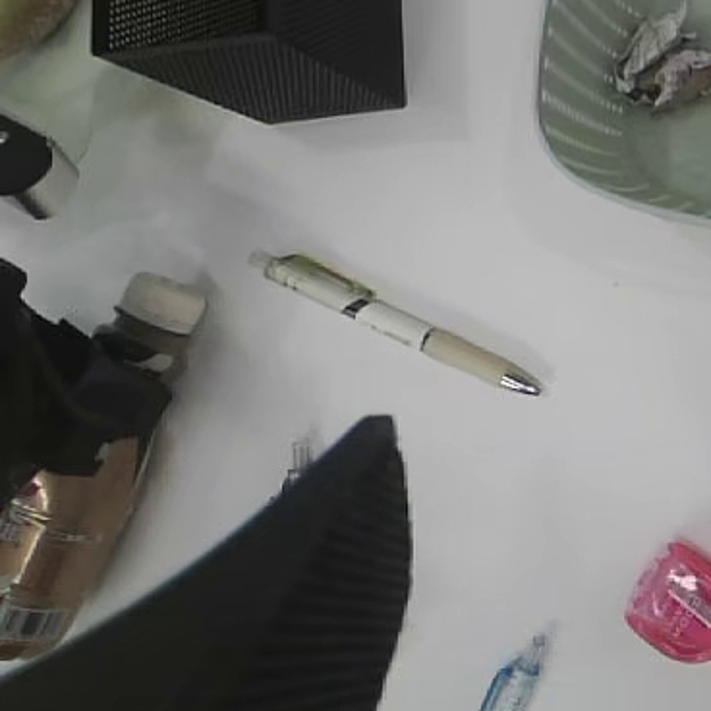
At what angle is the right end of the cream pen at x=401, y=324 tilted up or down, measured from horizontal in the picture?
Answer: down by 27°
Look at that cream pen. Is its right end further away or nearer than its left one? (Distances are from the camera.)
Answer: nearer
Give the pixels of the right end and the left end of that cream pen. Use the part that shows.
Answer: x=539, y=394 and x=254, y=250
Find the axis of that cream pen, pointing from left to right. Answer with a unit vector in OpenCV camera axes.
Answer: x=0.79, y=0.44, z=-0.42
